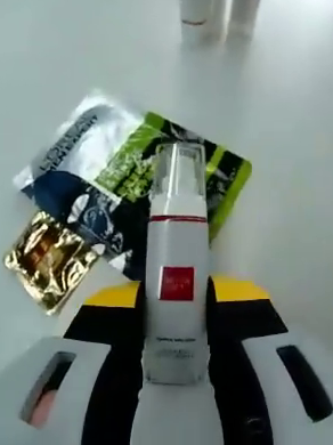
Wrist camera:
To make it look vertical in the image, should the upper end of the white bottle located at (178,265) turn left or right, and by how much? turn it 2° left
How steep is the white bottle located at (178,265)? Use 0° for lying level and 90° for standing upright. 8°
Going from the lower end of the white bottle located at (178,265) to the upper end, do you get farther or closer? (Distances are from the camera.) farther
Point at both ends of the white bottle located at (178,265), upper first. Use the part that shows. (181,143) and (172,384)
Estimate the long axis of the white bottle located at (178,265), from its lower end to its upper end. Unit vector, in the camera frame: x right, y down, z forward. x=0.05, y=-0.94, z=0.35
